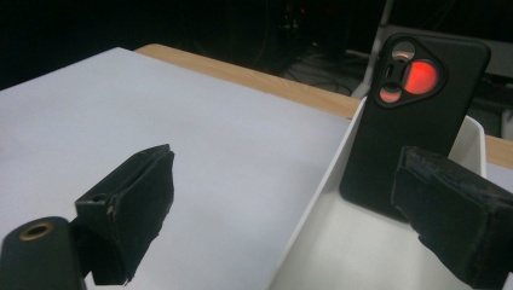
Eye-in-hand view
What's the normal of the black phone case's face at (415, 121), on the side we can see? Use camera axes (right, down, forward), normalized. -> [-0.41, 0.19, -0.89]
